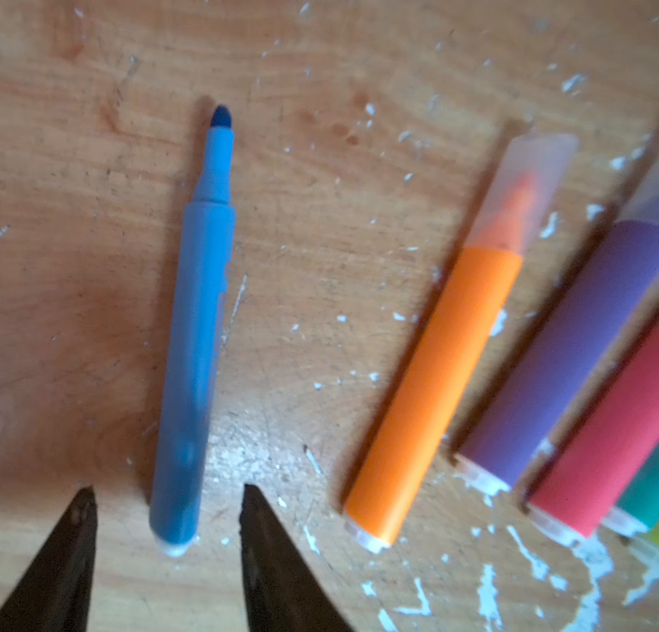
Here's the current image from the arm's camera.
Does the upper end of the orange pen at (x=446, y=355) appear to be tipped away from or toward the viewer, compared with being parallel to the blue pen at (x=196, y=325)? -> away
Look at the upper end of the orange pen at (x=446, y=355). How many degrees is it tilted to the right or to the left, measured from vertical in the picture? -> right by 25 degrees
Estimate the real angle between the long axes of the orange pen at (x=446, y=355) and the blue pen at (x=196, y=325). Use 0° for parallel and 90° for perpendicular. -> 17 degrees
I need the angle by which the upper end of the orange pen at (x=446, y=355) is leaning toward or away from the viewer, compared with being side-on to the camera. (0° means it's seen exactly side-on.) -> away by 7 degrees
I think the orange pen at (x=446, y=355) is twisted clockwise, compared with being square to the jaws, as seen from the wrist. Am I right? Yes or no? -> yes
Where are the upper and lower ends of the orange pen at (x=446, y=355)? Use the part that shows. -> (x=547, y=133) and (x=359, y=543)
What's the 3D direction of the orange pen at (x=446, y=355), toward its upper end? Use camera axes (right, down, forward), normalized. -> [0.39, -0.91, 0.09]
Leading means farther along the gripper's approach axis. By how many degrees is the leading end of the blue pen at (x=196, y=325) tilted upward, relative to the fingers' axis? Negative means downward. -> 68
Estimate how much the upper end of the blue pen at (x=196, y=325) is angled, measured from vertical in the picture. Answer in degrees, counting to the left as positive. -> -7
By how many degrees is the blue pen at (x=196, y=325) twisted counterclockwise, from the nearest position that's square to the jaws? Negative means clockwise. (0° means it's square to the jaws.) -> -7
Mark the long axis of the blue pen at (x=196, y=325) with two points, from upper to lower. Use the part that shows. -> (x=222, y=106) and (x=170, y=556)
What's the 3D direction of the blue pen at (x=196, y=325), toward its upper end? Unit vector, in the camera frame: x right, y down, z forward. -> [0.15, -0.99, -0.06]
